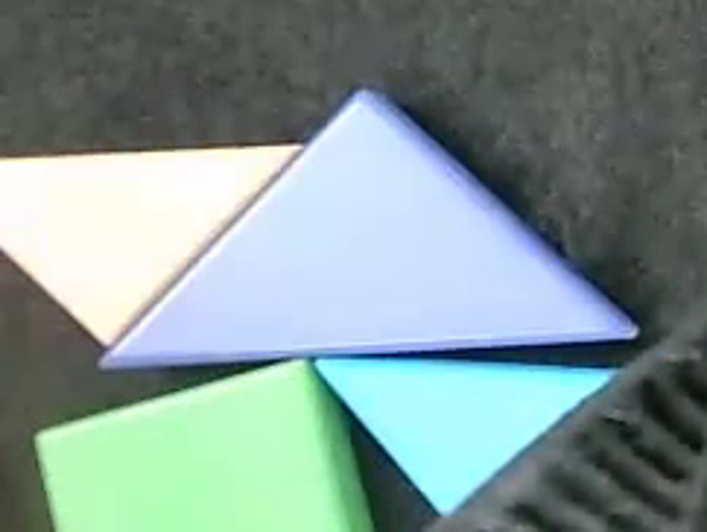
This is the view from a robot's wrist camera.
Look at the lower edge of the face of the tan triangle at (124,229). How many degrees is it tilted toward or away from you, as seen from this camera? toward me by 2°
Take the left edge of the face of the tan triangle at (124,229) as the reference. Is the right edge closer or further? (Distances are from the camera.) closer
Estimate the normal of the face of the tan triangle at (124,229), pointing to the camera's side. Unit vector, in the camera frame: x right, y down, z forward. (-0.39, 0.00, -0.92)
